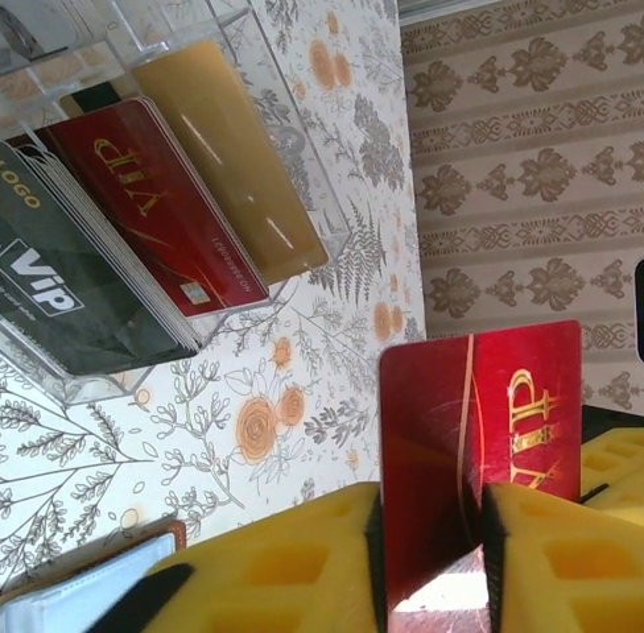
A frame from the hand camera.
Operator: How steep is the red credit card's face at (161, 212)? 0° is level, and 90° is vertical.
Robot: 77°.
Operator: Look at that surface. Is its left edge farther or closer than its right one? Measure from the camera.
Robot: Farther.
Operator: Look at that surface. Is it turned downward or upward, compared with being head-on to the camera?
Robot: Down.
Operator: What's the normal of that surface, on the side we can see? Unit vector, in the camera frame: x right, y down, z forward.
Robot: x=-0.11, y=0.67, z=-0.74
